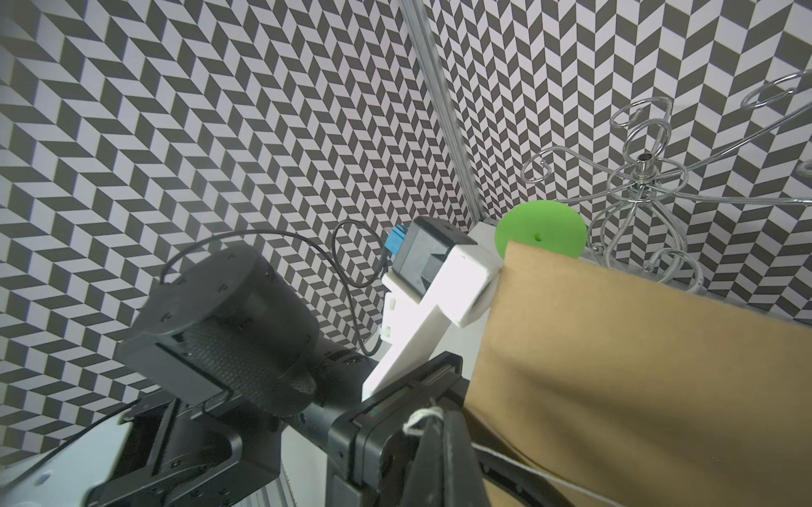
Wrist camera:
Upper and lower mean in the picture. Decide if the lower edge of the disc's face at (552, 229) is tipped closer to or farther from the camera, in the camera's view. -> Closer to the camera
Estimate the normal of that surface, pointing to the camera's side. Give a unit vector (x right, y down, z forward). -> x=-0.43, y=-0.39, z=-0.82
